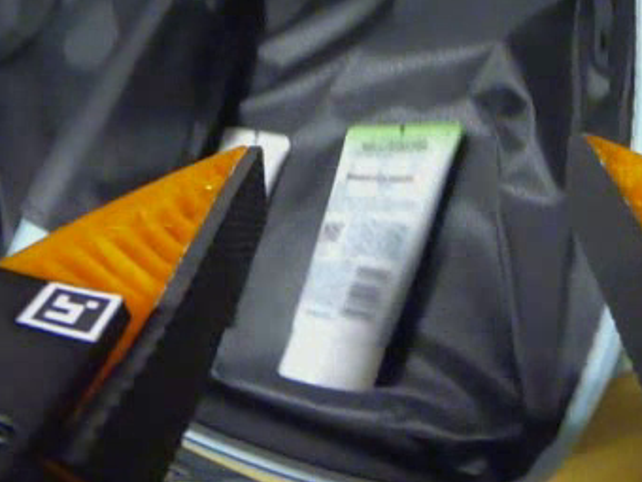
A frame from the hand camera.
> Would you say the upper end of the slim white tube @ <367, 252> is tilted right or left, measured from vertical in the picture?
right
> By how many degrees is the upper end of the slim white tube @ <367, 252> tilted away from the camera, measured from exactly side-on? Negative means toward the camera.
4
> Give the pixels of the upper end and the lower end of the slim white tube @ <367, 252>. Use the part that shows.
<408, 111> and <323, 387>
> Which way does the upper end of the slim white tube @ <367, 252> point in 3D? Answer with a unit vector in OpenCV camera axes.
x=0.27, y=-0.96, z=0.07
